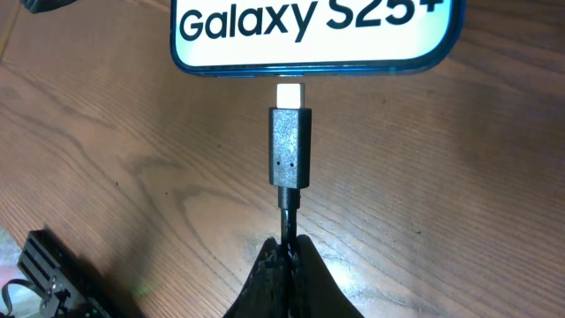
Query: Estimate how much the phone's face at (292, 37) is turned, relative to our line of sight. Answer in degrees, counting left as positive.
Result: 19
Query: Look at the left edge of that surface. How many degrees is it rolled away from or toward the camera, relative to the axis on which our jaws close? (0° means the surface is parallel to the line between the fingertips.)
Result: 20 degrees away
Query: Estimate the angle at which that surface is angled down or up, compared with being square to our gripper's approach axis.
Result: 18 degrees up
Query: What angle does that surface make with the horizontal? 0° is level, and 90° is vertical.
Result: 13 degrees
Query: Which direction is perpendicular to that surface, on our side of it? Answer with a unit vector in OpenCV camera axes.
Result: (-0.34, 0.10, -0.93)
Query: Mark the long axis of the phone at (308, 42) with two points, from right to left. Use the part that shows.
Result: (460, 36) and (170, 49)
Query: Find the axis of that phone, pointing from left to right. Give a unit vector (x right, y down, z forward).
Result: (0.94, 0.09, -0.33)
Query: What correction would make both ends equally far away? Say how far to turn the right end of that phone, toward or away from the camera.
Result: turn it 18 degrees away from the camera
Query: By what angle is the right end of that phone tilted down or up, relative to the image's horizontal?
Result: 3 degrees up
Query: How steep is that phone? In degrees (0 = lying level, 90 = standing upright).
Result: 6 degrees
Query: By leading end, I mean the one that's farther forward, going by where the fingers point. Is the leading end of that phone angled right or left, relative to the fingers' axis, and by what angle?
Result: 70 degrees left
